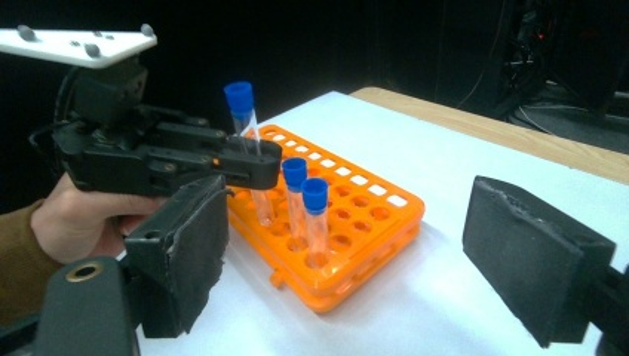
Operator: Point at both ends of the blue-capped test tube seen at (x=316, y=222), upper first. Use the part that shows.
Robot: (x=313, y=178) and (x=319, y=267)
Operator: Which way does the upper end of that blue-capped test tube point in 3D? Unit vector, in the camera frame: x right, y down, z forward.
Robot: [-0.05, -0.77, -0.64]
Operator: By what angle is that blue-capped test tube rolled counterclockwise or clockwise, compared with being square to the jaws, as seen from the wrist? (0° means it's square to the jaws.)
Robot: counterclockwise by 4°
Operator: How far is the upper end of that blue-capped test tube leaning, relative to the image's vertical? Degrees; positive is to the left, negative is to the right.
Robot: 4
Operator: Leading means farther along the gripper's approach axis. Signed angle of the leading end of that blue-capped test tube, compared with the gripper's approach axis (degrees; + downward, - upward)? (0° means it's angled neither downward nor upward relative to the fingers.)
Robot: 68
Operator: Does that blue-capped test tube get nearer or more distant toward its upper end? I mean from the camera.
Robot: nearer
